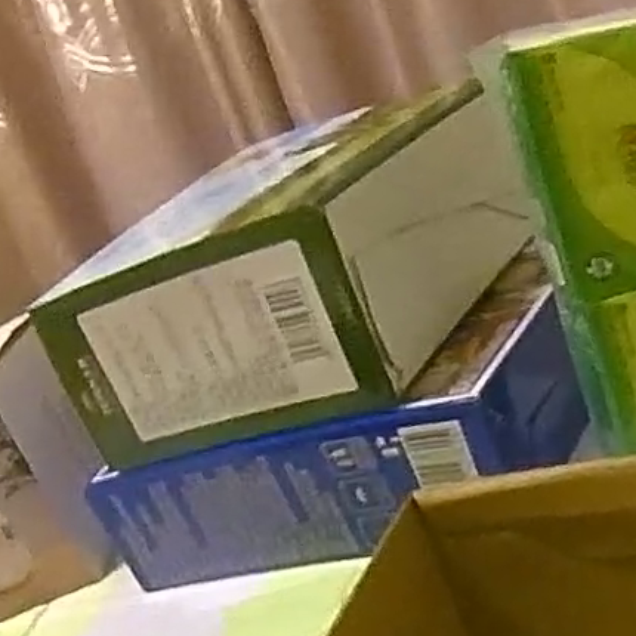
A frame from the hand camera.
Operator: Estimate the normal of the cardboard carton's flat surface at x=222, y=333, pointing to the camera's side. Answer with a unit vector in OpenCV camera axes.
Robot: (-0.41, 0.44, -0.80)
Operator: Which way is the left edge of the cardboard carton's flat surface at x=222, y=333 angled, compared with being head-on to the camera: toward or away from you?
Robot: away from me
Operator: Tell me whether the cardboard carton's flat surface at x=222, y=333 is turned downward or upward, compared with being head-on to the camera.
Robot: downward
